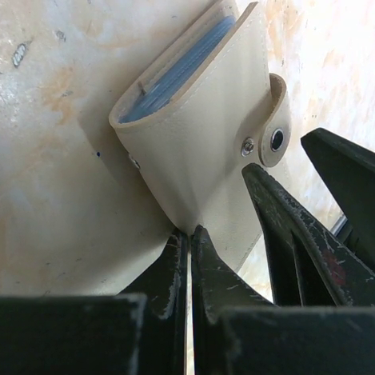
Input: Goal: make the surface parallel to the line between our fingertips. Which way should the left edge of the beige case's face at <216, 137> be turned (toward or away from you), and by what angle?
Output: turn it 51 degrees away from me
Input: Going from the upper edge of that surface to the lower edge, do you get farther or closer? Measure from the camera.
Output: farther
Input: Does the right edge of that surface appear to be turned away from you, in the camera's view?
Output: yep
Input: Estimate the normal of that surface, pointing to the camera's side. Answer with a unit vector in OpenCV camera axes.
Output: [0.77, 0.31, -0.55]
